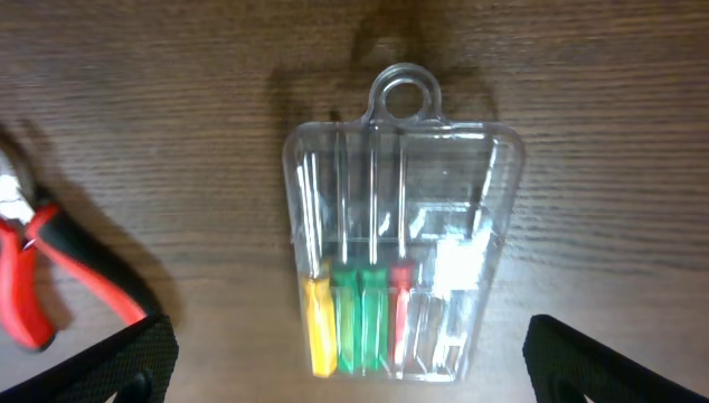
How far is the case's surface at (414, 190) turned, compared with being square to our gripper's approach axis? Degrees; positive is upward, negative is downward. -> -4
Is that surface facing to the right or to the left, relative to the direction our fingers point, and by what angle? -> To the left by 1 degree
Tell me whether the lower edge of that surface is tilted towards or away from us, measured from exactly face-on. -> Away from us
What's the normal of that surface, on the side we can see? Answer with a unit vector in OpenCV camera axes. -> x=-0.01, y=0.48, z=-0.88
